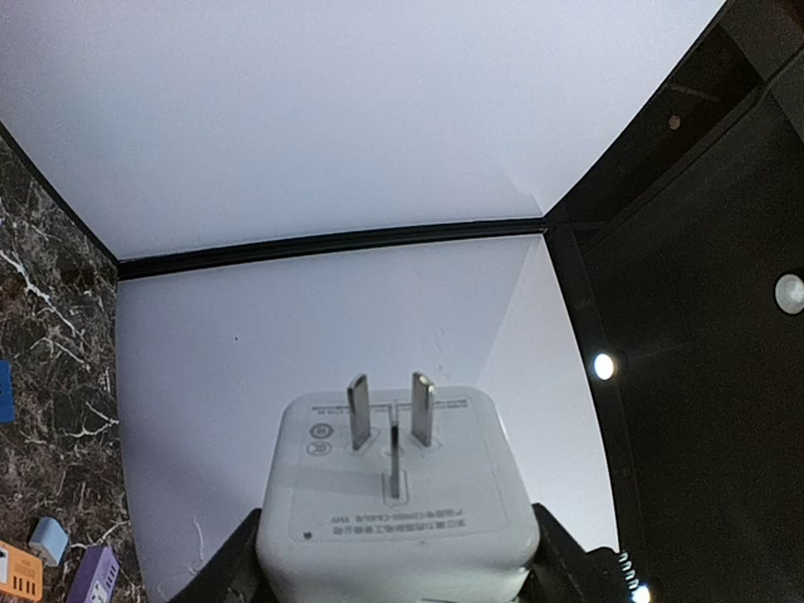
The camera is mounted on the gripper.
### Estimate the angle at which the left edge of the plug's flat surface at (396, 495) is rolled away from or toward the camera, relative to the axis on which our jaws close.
1 degree toward.

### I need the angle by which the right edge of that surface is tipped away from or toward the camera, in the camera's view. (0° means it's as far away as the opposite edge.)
1 degree away.

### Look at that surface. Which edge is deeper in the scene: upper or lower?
Upper.

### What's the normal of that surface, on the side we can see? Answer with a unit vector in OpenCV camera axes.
(0.01, -0.88, -0.47)

